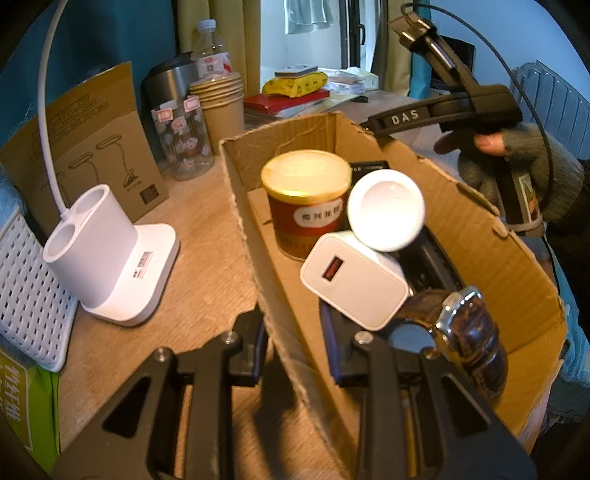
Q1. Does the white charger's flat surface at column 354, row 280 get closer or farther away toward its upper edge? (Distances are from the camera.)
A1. Closer

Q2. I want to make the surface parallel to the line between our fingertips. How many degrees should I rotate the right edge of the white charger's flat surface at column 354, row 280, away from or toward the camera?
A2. Turn it away from the camera by 26 degrees

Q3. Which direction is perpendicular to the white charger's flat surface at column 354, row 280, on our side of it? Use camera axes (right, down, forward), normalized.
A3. (-0.42, 0.12, -0.90)

